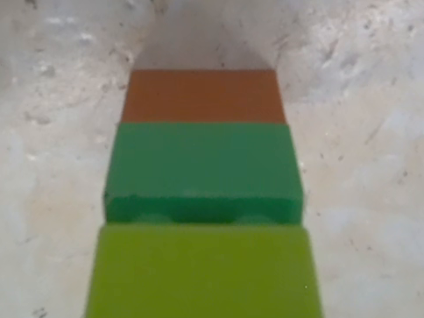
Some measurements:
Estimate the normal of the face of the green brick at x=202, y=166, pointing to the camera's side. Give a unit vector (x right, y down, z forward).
(0.01, -0.77, -0.64)

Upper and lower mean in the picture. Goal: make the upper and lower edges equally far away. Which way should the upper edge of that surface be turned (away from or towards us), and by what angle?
turn it 50° towards us

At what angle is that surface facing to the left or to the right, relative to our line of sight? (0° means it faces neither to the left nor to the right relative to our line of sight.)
0°

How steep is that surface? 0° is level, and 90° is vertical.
89°

